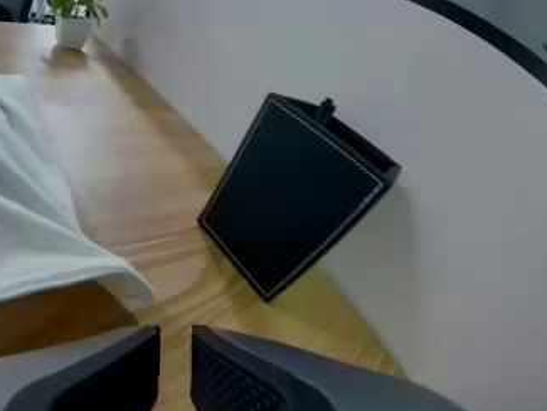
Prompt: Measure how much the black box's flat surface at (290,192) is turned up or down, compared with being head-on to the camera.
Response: Down by 10 degrees

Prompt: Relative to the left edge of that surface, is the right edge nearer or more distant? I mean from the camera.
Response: Nearer

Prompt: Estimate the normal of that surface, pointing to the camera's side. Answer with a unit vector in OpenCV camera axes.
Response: (-0.46, 0.20, -0.87)

